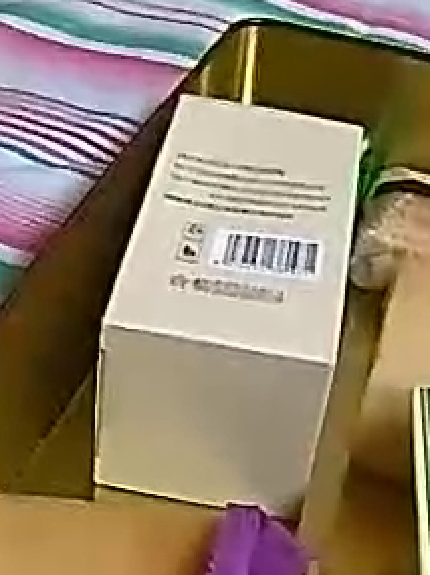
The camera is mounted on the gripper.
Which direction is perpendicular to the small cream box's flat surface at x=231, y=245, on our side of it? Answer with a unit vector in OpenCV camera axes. [0.07, -0.77, -0.64]
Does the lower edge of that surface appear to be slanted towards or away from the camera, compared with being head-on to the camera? towards
